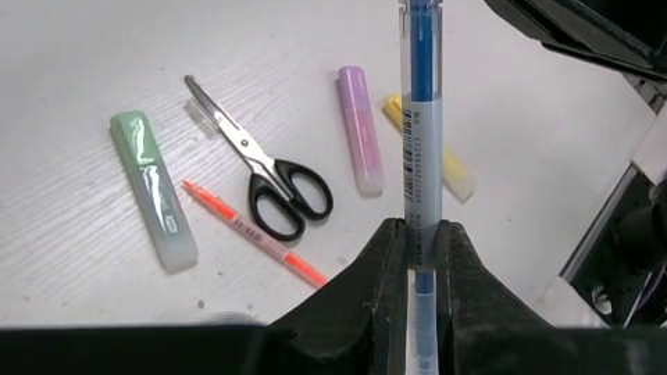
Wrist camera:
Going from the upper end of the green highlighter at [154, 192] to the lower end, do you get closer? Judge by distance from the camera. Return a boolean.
true
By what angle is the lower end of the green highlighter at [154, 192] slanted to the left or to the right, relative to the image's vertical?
to the right by 21°
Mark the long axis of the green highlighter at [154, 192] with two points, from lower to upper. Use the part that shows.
[183, 269] and [123, 113]
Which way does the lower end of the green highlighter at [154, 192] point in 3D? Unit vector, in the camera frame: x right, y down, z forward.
x=0.39, y=0.90, z=-0.19
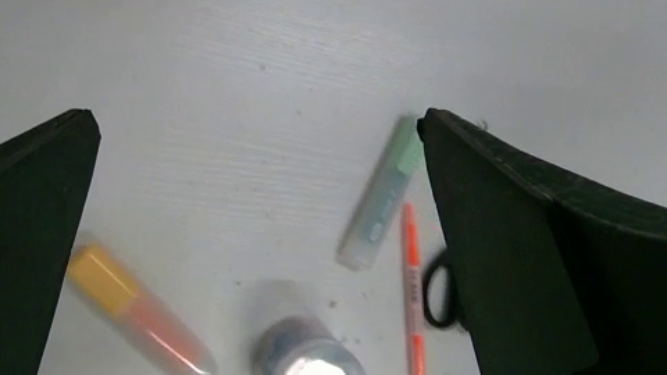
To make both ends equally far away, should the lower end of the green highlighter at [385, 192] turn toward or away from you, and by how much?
turn it away from me by 7°
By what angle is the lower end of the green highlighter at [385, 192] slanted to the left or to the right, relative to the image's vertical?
to the left by 24°
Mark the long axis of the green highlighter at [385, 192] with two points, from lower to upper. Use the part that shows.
[351, 269] and [418, 118]
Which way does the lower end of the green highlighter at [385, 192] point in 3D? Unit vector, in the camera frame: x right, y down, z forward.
x=-0.44, y=0.90, z=-0.08
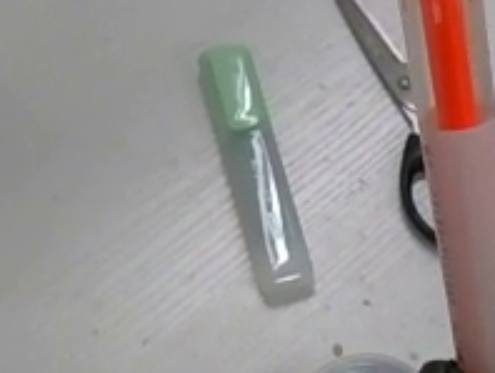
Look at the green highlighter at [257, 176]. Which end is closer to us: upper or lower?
the lower end
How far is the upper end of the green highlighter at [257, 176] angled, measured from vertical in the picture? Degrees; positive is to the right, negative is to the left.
-16
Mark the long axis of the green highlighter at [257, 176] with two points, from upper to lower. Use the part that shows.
[220, 46] and [293, 301]
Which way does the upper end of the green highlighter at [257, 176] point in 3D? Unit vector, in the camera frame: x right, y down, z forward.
x=-0.25, y=-0.92, z=0.29
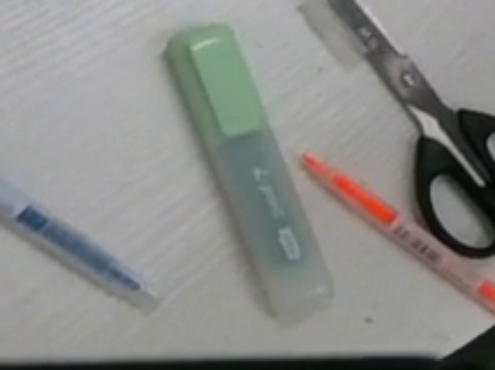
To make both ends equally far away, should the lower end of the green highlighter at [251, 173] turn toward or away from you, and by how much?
turn it toward me by 1°
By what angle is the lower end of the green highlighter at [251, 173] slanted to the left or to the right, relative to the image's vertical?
to the right by 23°
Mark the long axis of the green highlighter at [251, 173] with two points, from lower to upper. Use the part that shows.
[310, 313] and [190, 28]
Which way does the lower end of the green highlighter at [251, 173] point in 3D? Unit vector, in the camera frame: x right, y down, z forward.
x=0.37, y=0.93, z=0.02
